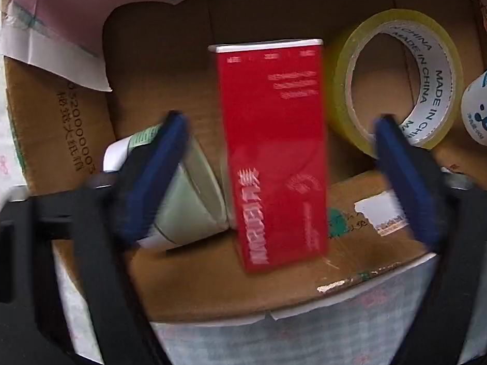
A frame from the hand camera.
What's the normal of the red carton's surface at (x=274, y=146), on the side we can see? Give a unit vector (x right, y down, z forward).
x=0.01, y=0.44, z=-0.90
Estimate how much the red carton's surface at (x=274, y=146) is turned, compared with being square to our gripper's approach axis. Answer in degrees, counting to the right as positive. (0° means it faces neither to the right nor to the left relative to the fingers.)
7
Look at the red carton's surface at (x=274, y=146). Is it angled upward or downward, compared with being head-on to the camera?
Down
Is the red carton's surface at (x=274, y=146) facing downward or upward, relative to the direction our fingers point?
Up
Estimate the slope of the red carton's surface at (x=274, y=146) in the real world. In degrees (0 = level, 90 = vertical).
7 degrees
